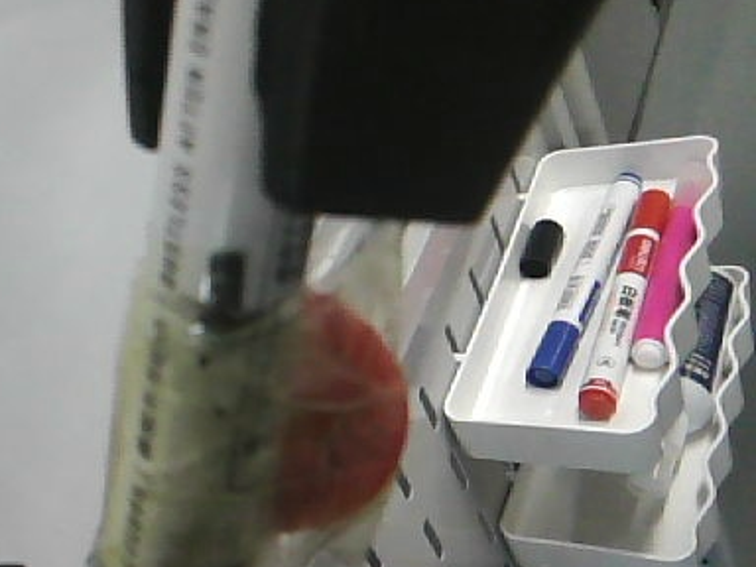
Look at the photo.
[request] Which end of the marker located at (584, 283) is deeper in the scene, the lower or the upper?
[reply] the upper end
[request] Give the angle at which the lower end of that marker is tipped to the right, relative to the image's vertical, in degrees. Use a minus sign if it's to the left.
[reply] -23
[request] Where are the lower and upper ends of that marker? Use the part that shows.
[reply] (539, 388) and (632, 173)
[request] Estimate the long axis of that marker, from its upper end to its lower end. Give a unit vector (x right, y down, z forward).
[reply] (-0.37, 0.65, -0.67)
